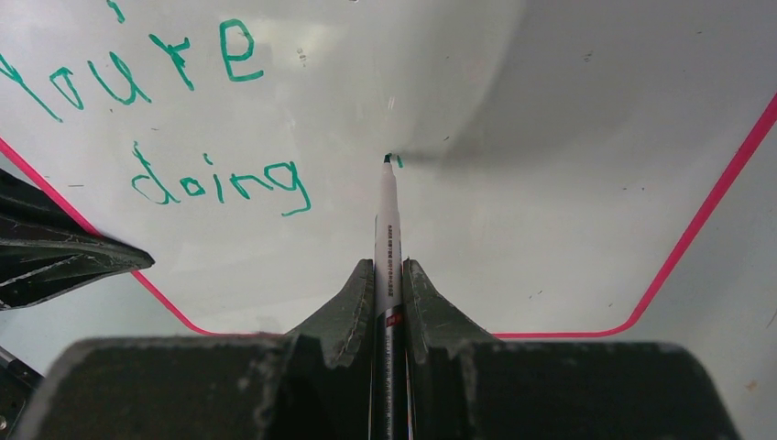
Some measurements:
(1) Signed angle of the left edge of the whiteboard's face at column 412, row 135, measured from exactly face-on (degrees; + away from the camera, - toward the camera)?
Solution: 1
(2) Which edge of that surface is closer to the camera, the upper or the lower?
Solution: upper
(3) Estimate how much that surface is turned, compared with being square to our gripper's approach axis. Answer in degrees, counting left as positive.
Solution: 3
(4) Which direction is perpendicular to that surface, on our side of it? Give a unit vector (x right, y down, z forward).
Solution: (-0.07, 0.73, -0.68)
